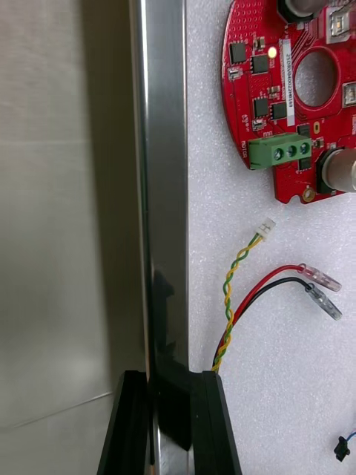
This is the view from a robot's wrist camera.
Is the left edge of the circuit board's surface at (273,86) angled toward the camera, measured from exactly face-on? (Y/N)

Y

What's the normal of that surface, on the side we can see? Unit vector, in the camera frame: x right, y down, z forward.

(0.40, 0.22, -0.89)

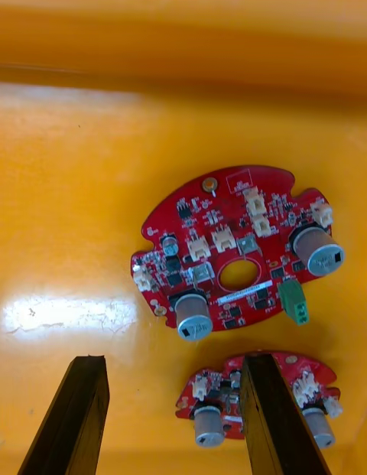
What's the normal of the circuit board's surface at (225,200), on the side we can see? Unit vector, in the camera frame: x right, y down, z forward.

(0.11, 0.52, -0.85)

